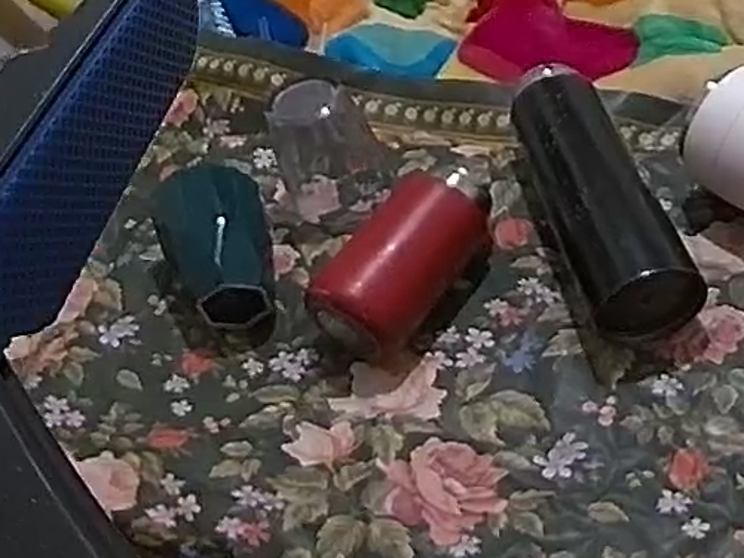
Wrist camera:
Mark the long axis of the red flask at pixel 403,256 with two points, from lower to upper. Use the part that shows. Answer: 334,342 and 472,168
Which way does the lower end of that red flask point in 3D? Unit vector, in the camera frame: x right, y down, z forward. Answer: (-0.55, 0.72, -0.43)
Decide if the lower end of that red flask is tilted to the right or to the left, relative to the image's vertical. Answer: to the left
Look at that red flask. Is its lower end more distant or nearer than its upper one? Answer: nearer
